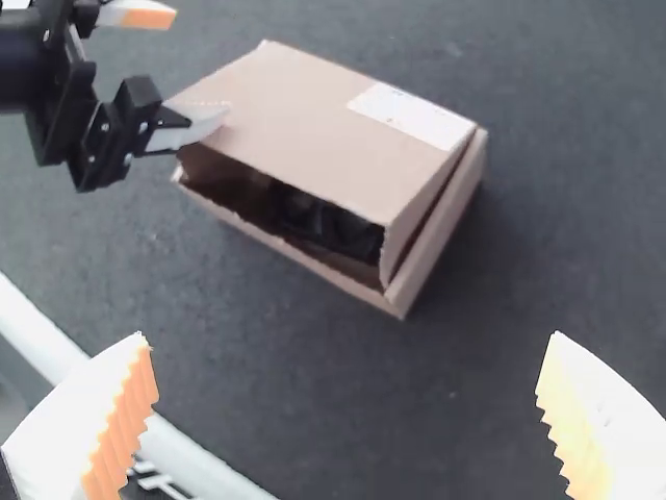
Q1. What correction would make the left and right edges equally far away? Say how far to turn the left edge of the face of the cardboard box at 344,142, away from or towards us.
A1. turn it away from us by 4°

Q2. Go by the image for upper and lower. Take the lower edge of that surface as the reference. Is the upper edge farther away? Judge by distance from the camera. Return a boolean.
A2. true

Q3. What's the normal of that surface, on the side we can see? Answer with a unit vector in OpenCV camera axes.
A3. [0.04, -0.60, -0.80]

